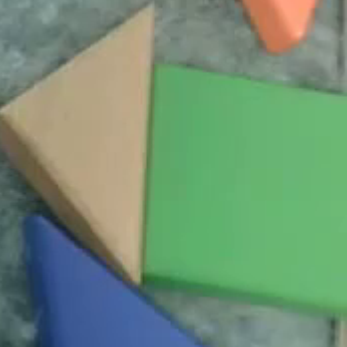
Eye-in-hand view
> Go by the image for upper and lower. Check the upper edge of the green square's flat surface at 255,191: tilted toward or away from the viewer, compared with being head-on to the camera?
Away
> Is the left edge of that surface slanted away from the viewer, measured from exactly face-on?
No
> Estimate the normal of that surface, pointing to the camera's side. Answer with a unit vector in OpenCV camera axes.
x=0.43, y=-0.24, z=-0.87
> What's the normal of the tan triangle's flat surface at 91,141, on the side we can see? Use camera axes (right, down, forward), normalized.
x=0.44, y=-0.26, z=-0.86
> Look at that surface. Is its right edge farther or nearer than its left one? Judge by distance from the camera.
Farther
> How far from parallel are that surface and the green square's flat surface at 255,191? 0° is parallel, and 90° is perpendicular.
1 degree
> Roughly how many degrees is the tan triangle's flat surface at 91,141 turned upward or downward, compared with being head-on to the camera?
Up by 18 degrees
